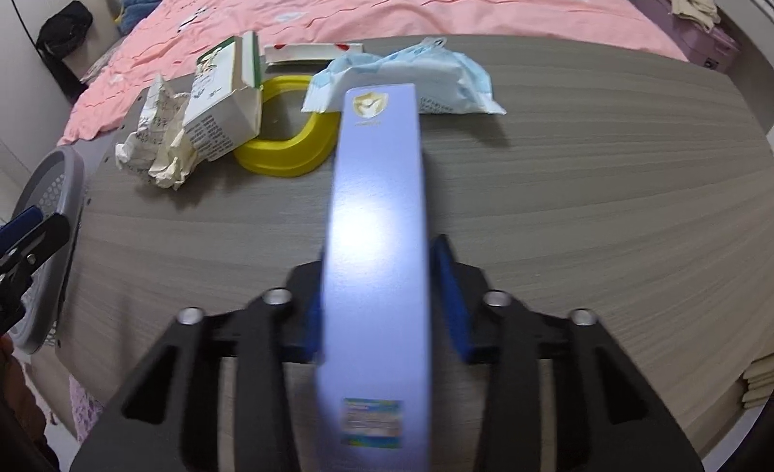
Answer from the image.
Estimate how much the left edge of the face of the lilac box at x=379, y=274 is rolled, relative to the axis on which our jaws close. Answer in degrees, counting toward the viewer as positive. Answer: -5
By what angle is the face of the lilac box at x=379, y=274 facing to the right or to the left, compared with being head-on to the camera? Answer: 7 degrees left.
